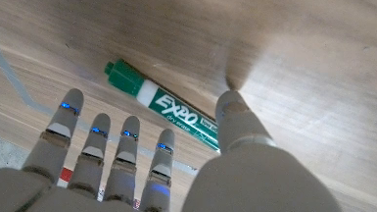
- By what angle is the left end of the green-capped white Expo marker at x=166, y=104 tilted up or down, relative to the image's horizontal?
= 33° up
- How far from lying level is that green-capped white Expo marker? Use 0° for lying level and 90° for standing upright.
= 3°
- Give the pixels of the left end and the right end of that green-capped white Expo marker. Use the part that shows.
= x=106, y=65 and x=224, y=142
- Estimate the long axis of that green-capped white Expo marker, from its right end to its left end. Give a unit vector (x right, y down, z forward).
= x=-0.84, y=-0.52, z=-0.14
